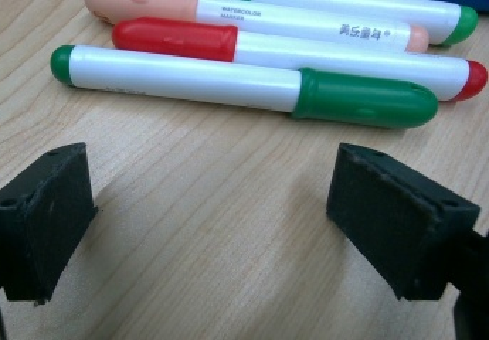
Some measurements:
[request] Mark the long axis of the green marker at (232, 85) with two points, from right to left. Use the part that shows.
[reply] (435, 112) and (51, 62)
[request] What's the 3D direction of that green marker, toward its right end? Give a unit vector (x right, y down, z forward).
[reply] x=0.98, y=0.15, z=0.10
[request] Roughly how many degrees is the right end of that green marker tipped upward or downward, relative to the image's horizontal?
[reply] Down by 7 degrees
